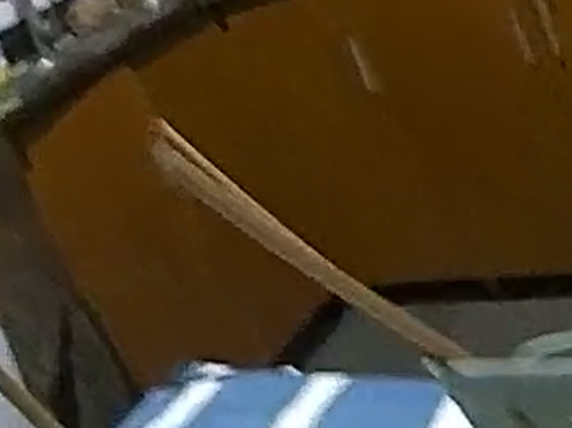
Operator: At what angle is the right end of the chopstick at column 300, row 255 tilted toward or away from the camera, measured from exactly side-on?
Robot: away from the camera by 20°
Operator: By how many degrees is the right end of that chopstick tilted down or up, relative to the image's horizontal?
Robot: down by 36°
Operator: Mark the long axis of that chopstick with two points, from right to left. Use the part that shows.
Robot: column 463, row 364 and column 147, row 134
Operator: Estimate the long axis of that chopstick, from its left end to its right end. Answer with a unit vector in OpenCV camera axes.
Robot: [0.79, 0.54, 0.29]
